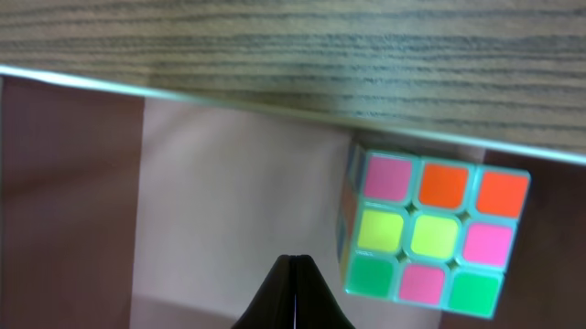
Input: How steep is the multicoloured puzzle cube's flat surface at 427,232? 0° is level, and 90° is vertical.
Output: 1°
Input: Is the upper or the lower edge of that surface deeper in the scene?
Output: the lower edge
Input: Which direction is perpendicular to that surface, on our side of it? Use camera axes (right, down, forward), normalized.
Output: [-0.08, 0.15, -0.98]
